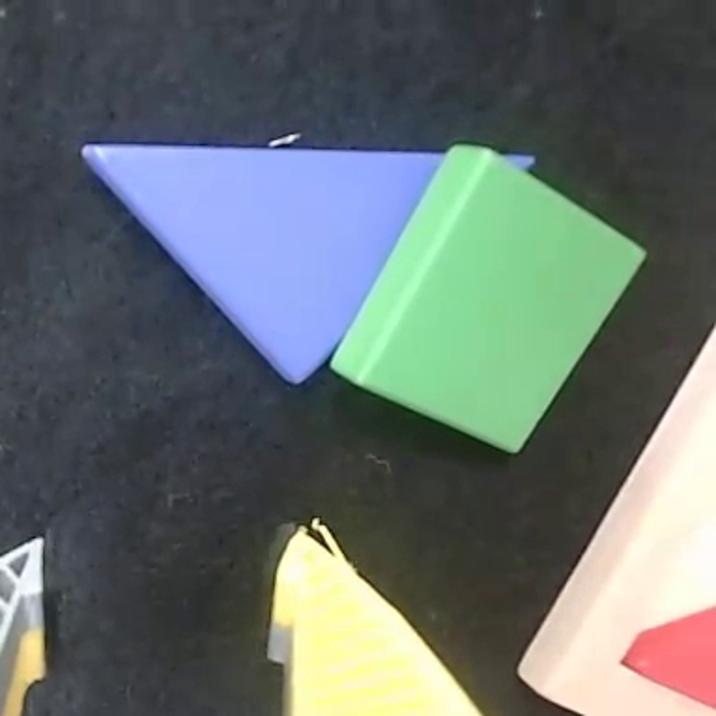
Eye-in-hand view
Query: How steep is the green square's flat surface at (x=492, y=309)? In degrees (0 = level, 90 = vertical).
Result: 7°
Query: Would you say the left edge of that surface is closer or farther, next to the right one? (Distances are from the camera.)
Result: closer
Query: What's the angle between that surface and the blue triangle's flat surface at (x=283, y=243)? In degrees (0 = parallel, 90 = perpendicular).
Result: 8°
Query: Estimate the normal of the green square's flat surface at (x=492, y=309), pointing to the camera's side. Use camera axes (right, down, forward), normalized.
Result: (0.37, 0.20, -0.91)
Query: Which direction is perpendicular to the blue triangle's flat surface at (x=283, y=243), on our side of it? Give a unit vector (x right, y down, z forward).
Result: (0.26, 0.13, -0.96)
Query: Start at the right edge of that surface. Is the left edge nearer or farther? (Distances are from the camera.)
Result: nearer
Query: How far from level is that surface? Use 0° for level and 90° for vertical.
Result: 2°
